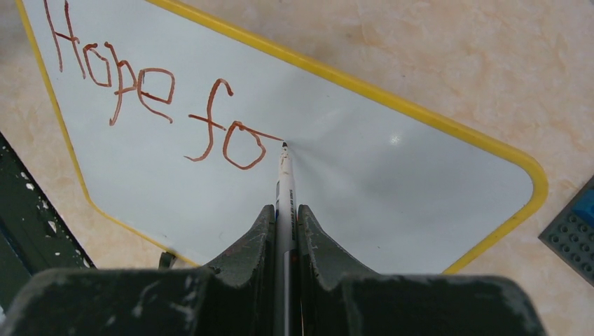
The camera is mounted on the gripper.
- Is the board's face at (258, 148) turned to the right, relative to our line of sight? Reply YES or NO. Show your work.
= Normal (right, down, forward): [-0.35, 0.58, -0.73]
Result: NO
